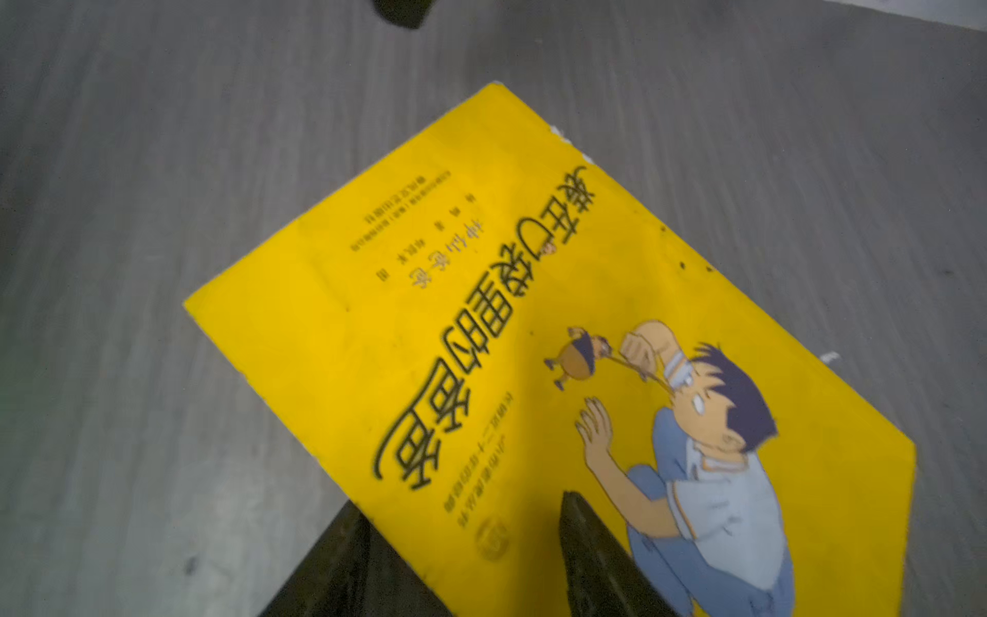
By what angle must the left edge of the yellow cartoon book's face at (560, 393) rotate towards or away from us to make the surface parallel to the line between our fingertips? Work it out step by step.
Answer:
Normal (right, down, forward): x=0.25, y=-0.36, z=-0.90
Line between the fingertips: x=1.00, y=0.00, z=0.07
Result: Turn it away from us by 11 degrees
